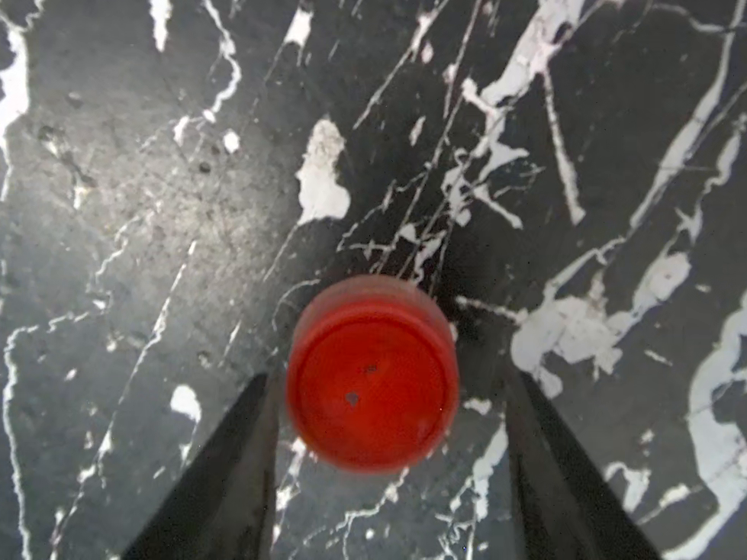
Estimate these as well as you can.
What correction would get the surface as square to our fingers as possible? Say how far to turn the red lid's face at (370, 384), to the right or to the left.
Turn it left by 1 deg.
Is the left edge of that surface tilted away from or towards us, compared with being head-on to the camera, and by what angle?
Away by 3 deg.
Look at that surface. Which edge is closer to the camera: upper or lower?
Upper.
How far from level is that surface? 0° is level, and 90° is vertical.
1 deg.
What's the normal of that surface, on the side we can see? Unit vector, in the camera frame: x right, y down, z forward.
(-0.04, 0.44, -0.90)
